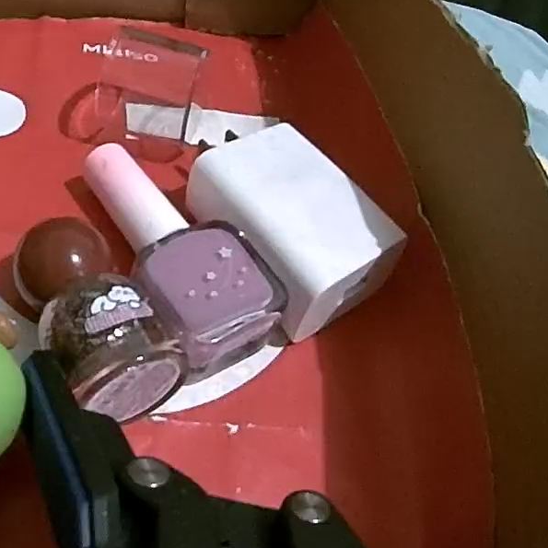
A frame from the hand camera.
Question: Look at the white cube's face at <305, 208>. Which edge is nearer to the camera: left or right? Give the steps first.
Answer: Normal (right, down, forward): (0.24, -0.62, -0.75)
Result: left

